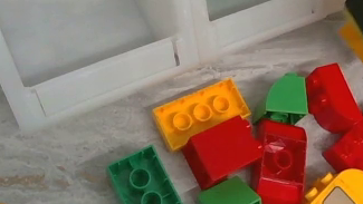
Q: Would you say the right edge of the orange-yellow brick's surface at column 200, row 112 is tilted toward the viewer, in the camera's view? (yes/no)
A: no
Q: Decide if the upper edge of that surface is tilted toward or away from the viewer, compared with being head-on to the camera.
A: away from the viewer
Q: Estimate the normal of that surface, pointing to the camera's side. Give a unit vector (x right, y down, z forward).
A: [0.15, -0.36, -0.92]
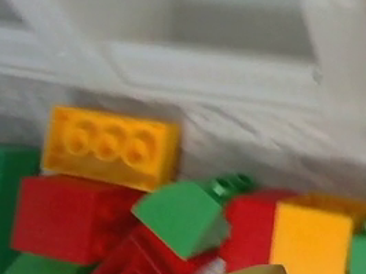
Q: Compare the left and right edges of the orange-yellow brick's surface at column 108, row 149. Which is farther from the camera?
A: the left edge
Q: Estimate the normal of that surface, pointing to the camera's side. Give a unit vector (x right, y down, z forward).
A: [-0.61, -0.02, -0.79]
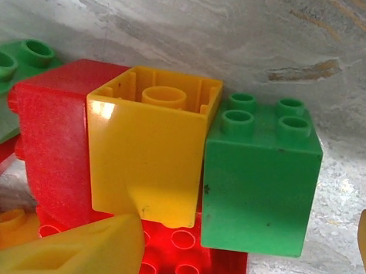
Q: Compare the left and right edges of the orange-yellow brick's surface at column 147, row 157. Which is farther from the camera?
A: the left edge
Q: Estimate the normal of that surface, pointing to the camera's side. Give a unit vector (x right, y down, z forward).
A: [-0.25, 0.45, -0.86]
